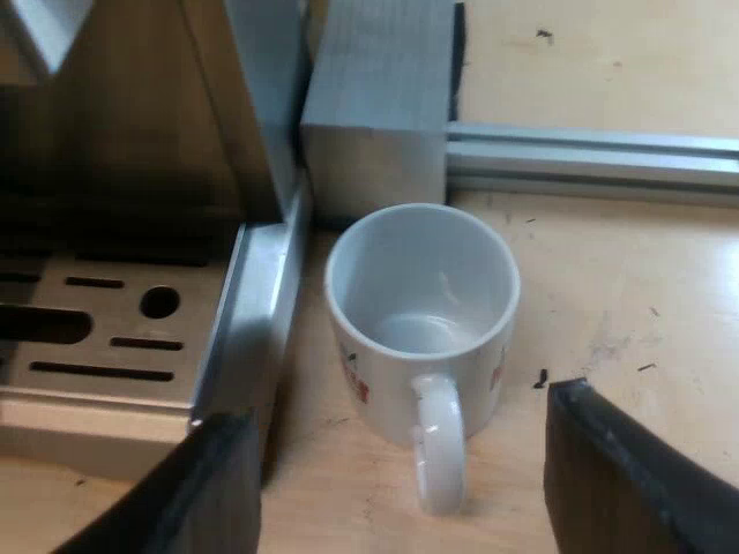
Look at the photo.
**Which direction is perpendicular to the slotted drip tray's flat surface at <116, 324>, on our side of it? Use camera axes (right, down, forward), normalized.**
x=-0.06, y=-0.57, z=-0.82

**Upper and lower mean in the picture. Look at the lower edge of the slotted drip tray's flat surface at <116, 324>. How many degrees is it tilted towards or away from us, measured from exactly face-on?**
Towards us by 33 deg

